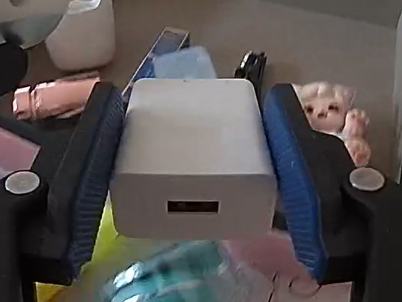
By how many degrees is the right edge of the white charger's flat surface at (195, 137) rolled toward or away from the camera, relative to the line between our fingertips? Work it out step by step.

Normal (right, down, forward): [-0.04, -0.75, -0.66]
Line between the fingertips: [1.00, 0.00, 0.03]
Result: toward by 3 degrees

